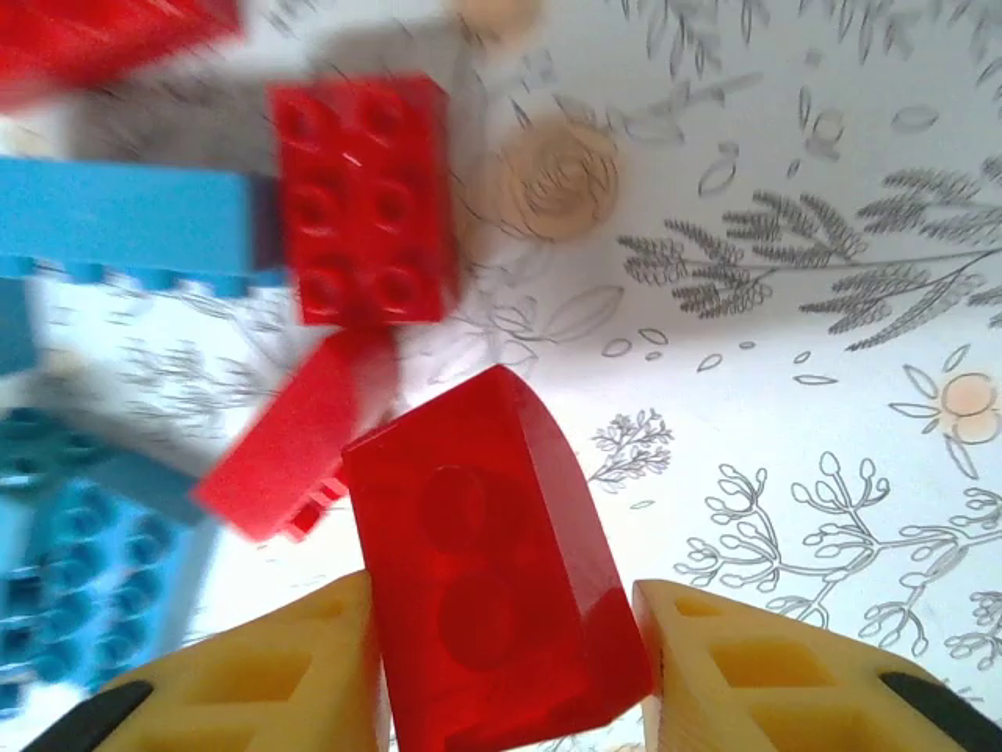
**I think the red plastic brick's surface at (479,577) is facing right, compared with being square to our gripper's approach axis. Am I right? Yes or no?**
No

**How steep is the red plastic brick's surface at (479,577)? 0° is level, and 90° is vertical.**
30°

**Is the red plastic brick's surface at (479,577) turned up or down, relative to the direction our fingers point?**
Up

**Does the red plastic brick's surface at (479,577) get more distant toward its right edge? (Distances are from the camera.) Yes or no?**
No

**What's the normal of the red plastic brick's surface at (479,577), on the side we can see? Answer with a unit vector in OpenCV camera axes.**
(-0.26, -0.24, -0.94)

